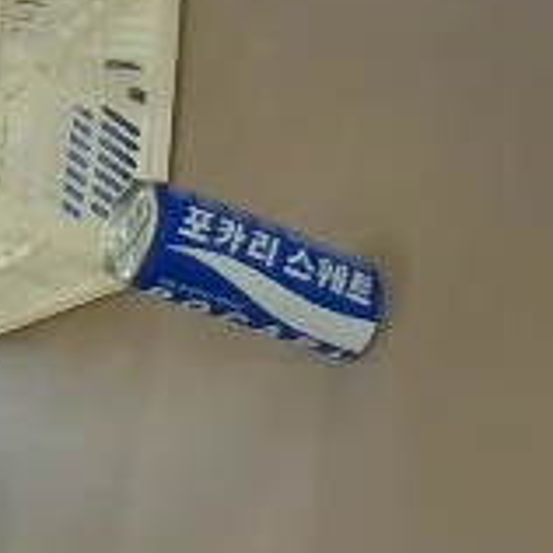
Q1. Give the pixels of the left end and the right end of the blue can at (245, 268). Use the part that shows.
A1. (109, 220) and (380, 321)

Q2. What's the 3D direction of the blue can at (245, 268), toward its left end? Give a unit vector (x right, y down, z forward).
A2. x=-0.84, y=-0.30, z=-0.45

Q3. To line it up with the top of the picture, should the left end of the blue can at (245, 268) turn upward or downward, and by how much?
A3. Turn it down by 20°

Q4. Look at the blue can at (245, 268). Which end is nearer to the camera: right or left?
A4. Left

